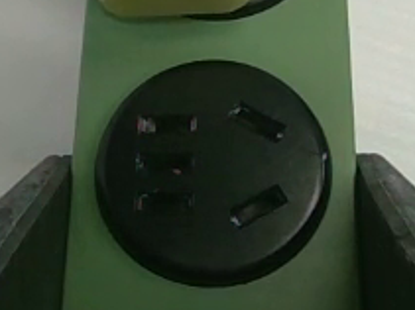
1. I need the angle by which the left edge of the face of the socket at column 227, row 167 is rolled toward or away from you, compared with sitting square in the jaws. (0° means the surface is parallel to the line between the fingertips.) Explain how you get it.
Normal (right, down, forward): [-0.03, -0.35, -0.94]
Line between the fingertips: [1.00, -0.01, -0.02]
Result: Away by 1°
